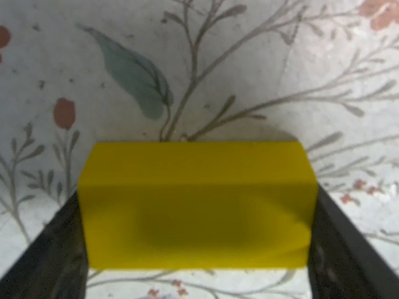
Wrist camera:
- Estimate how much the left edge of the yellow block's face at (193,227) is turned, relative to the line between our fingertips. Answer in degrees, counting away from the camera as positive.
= 0
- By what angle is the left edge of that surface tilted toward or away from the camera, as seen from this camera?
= 0 degrees
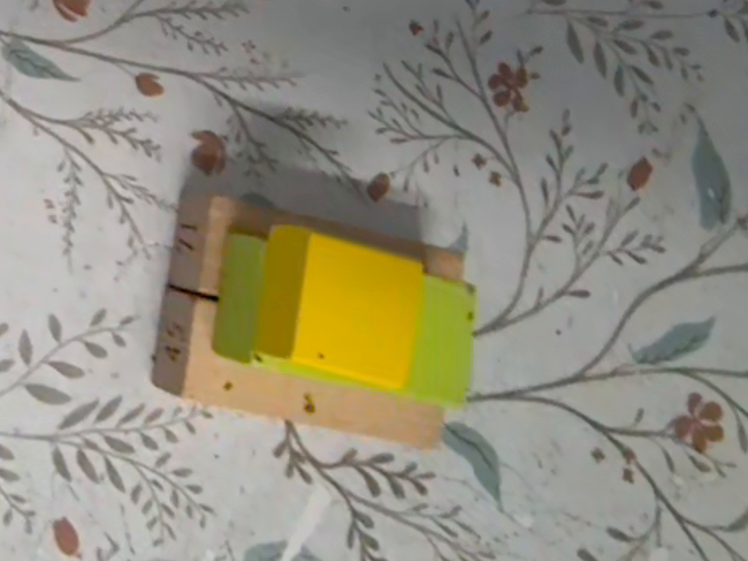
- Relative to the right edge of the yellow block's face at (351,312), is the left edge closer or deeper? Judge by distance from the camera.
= closer
